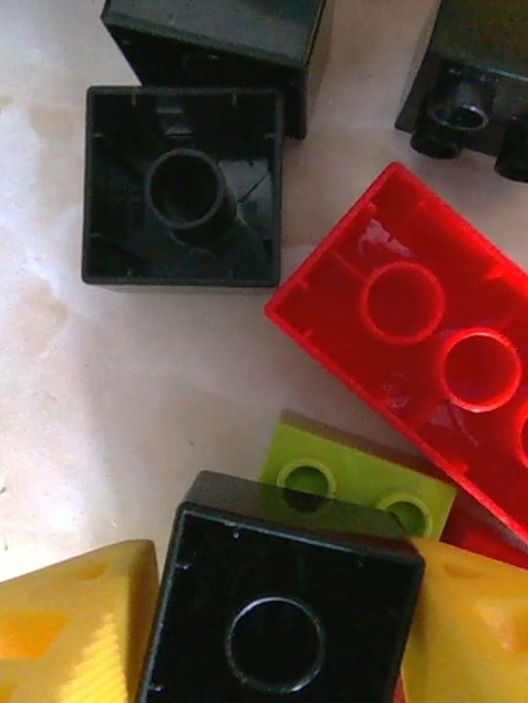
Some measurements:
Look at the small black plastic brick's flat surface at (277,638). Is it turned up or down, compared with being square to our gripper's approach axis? up
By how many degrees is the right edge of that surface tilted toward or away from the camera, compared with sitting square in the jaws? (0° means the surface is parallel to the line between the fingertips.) 1 degree away
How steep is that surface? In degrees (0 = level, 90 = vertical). 4 degrees
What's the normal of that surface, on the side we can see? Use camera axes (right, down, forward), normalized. x=0.01, y=0.03, z=-1.00
